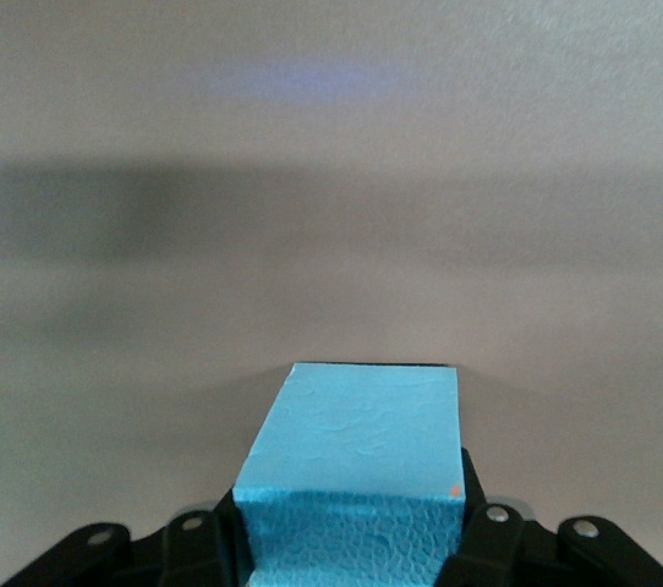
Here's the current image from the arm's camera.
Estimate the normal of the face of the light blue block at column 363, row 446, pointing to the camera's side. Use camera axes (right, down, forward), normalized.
[-0.04, -0.92, -0.38]

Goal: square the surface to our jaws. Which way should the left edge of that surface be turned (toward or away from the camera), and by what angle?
Turn it away from the camera by 1°.

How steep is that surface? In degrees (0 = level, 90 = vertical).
90°.

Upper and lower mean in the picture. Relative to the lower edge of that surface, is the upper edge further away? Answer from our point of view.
Yes.

